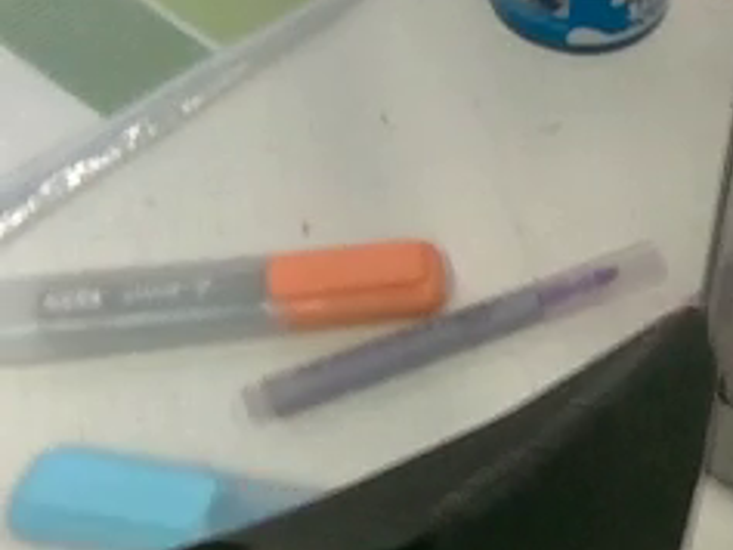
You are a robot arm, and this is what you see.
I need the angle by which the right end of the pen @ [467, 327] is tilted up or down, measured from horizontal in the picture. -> Up by 21°
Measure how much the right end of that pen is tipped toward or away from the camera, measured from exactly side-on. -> Away by 12°
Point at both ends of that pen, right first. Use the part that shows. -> [661, 255] and [249, 409]
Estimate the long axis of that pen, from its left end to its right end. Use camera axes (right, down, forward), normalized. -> x=0.93, y=-0.34, z=0.15
